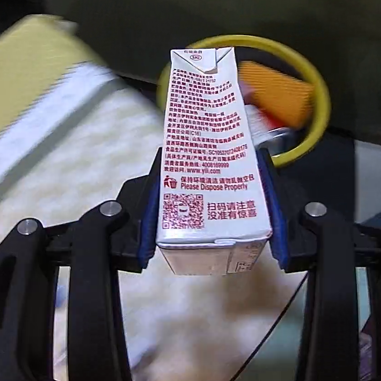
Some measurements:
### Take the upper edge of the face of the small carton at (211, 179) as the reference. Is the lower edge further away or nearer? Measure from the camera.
nearer

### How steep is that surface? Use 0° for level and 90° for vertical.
13°

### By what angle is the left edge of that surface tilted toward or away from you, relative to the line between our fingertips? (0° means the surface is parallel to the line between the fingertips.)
2° toward me

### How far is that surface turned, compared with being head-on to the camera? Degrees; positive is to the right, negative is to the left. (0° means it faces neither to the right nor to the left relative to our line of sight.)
3

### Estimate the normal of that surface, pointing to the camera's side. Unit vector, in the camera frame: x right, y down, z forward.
x=-0.01, y=-0.54, z=-0.84

